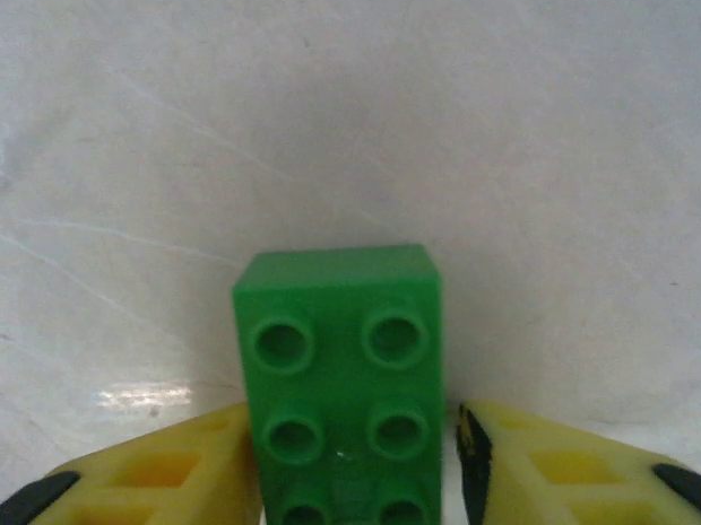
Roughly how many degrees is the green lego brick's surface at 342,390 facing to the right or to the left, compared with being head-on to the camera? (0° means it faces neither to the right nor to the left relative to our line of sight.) 0 degrees
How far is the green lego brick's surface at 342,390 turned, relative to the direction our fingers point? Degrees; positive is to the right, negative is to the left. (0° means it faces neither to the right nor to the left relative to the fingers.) 2
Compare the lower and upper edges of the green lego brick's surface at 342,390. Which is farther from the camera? lower
